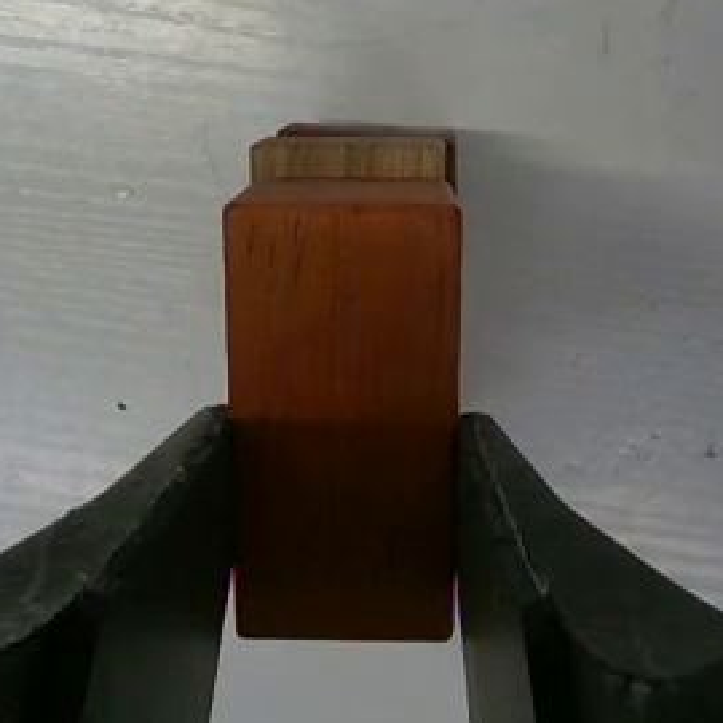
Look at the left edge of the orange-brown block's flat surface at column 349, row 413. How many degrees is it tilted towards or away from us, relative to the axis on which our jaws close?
Away from us by 2 deg
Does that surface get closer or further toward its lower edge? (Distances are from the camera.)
Further
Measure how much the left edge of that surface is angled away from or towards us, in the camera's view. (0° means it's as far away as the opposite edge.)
Away from us by 5 deg
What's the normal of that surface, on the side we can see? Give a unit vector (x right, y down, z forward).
[-0.07, 0.27, -0.96]
